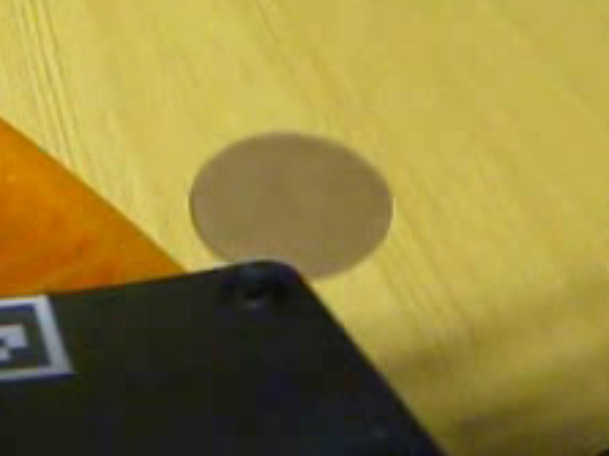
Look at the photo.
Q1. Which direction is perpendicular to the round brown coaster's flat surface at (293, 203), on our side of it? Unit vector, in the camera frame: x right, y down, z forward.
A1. [0.39, -0.47, -0.79]

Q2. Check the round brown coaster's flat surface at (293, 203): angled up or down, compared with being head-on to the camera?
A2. up

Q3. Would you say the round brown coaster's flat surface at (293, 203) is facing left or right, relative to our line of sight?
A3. right

